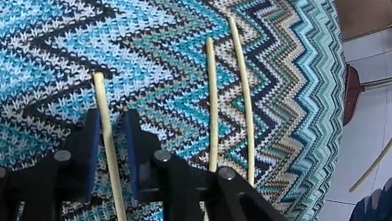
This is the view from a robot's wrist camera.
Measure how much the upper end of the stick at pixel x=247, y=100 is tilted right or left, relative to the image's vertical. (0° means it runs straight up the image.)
Left by 7°
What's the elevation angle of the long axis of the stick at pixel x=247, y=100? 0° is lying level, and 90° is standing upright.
1°
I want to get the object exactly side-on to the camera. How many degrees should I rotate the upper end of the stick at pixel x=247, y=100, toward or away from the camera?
Turn it away from the camera by 11°
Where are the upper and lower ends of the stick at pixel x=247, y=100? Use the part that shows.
x=230, y=15 and x=250, y=185
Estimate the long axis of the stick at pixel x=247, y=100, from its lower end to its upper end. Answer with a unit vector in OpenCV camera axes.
x=-0.16, y=-0.97, z=-0.17
